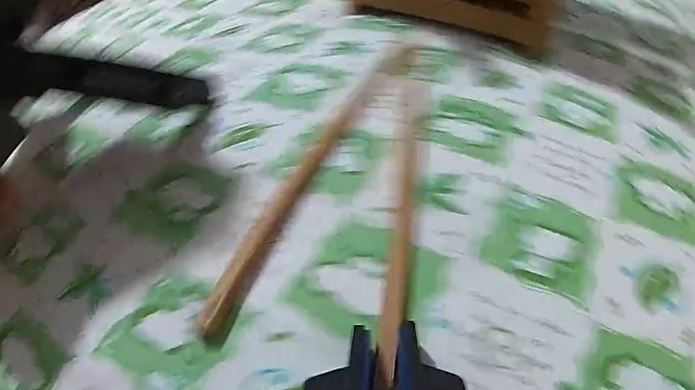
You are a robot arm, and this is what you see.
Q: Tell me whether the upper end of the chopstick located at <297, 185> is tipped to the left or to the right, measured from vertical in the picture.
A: Right
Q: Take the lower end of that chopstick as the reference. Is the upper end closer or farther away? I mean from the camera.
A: Farther away
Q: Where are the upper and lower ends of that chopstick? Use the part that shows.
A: <403, 39> and <200, 337>
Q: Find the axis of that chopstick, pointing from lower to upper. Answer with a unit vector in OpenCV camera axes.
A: (0.39, -0.68, 0.63)
